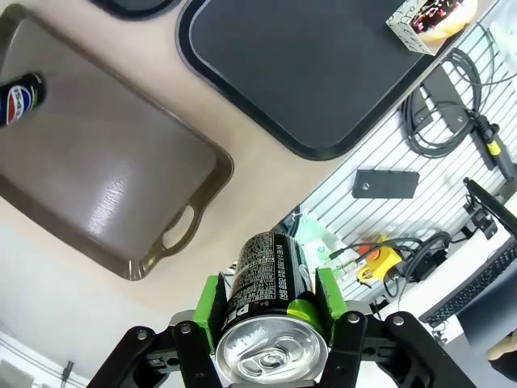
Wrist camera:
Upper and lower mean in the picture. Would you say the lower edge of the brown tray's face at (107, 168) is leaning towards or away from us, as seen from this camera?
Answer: away
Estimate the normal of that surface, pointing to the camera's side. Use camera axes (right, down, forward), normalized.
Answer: [0.08, 0.52, -0.85]
